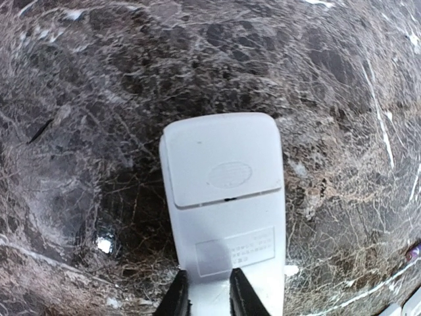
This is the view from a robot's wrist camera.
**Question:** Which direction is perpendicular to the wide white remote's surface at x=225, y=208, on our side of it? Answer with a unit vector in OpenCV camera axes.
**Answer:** [0.24, 0.08, -0.97]

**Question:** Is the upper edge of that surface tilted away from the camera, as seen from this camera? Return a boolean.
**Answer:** False

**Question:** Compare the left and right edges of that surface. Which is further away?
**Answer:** Right

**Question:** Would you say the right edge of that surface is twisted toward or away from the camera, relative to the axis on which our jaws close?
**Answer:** Away

